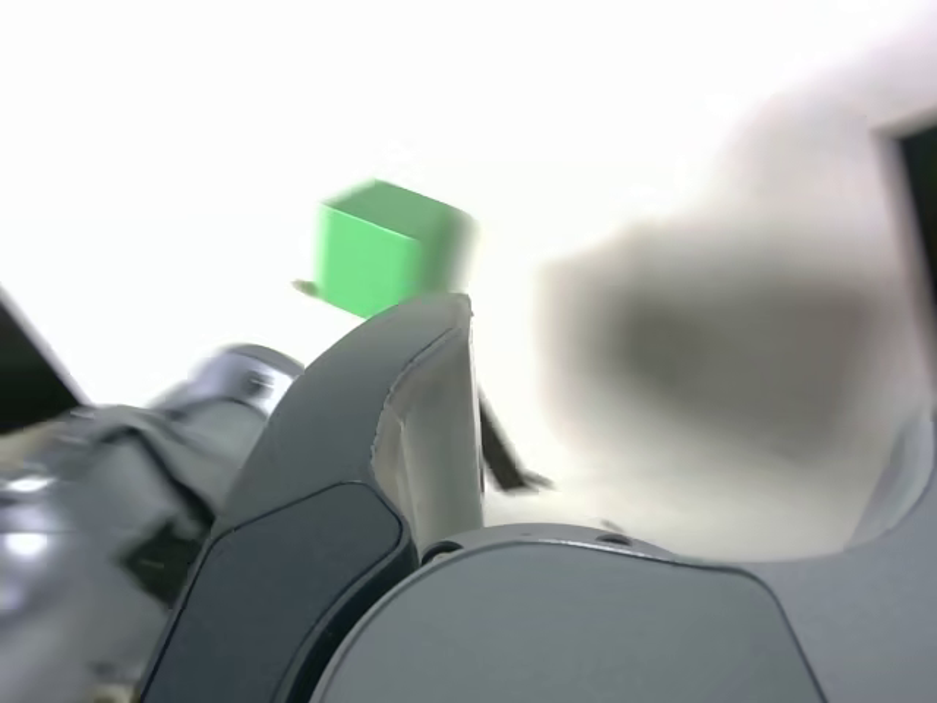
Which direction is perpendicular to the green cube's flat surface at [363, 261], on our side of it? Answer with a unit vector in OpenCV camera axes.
[-0.36, 0.46, -0.81]
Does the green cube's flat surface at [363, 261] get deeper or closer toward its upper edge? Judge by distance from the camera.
Closer
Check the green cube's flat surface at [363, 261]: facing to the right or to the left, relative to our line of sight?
Left
